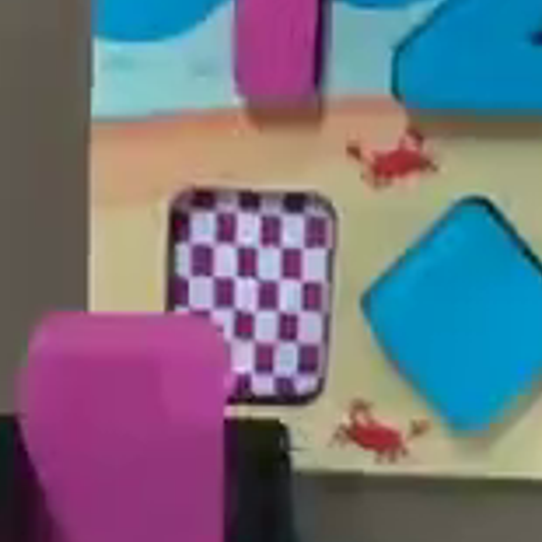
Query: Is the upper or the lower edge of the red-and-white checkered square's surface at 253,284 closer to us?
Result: Upper.
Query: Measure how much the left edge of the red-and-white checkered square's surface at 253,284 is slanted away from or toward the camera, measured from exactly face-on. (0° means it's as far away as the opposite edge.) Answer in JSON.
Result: {"direction": "toward", "degrees": 1}
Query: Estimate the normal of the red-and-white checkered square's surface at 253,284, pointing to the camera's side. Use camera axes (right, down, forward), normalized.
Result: x=0.03, y=0.33, z=-0.94
